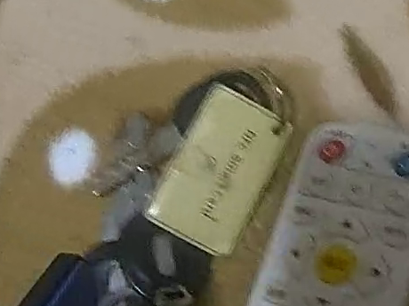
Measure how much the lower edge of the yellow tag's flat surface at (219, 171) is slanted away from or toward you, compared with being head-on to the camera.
Toward me by 4 deg
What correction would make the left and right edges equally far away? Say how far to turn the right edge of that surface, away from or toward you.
Turn it toward me by 3 deg
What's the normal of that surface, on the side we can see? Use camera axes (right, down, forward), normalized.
(0.02, -0.10, -0.99)
